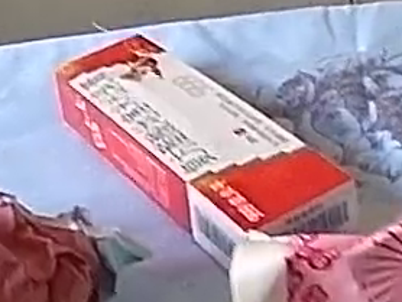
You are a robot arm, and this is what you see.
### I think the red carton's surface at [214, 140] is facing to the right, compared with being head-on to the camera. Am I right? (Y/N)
N

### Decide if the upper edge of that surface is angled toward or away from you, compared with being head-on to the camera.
away

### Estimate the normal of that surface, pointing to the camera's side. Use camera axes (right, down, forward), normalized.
[-0.15, -0.81, -0.57]

